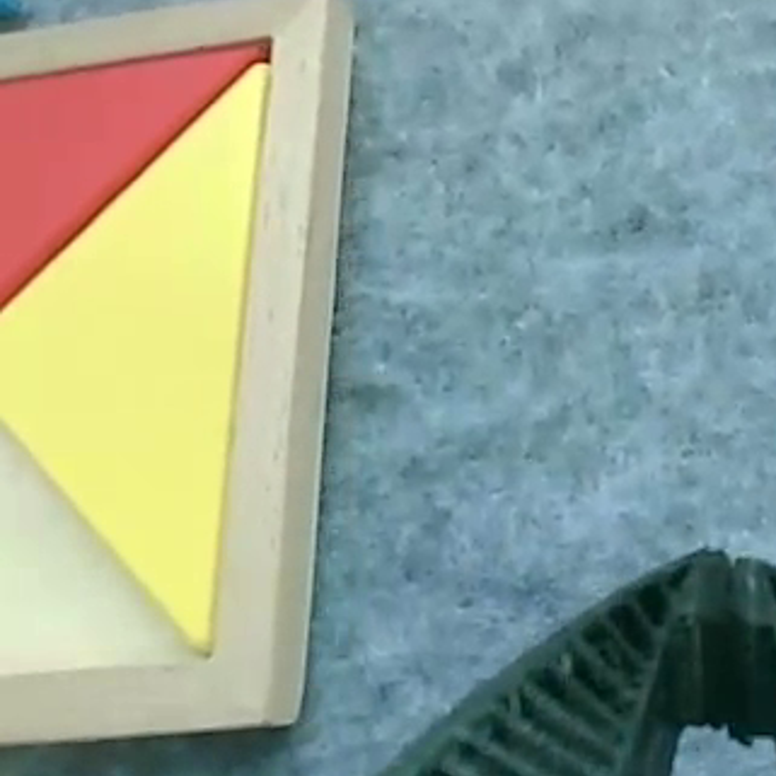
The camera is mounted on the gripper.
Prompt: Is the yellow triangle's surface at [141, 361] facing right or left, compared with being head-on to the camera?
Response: left

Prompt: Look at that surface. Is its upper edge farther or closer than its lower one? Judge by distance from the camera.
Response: farther

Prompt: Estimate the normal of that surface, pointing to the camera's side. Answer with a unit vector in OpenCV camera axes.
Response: x=-0.44, y=-0.30, z=-0.84

